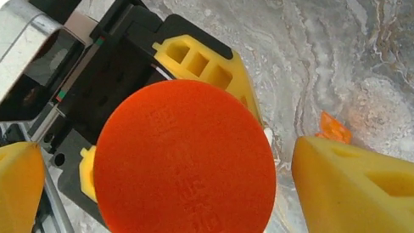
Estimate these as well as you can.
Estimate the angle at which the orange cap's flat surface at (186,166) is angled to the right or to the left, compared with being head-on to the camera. 2 degrees right
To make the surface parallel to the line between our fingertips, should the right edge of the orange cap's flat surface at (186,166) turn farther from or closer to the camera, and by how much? turn it 1 degree farther from the camera
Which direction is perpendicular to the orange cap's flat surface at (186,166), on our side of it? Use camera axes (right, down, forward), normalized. [0.09, -0.03, -1.00]
